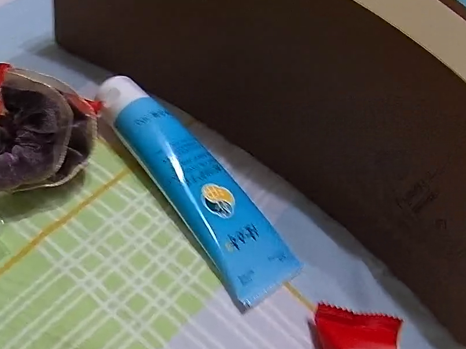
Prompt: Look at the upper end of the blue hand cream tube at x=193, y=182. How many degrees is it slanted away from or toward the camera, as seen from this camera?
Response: 15° away

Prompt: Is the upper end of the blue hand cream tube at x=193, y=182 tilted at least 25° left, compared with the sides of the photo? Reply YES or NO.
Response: YES

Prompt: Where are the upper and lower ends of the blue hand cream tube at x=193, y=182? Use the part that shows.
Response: x=104, y=82 and x=273, y=291

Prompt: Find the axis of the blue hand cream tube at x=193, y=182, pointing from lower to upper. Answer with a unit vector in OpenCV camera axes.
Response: (-0.61, -0.77, 0.19)

